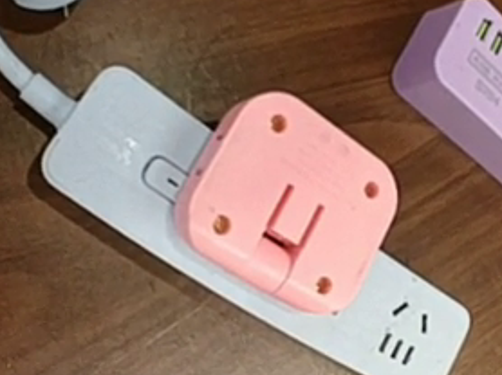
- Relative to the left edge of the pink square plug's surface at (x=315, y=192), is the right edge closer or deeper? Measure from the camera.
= Deeper
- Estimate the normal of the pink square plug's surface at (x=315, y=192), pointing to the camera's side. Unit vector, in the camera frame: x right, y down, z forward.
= (0.37, 0.00, -0.93)
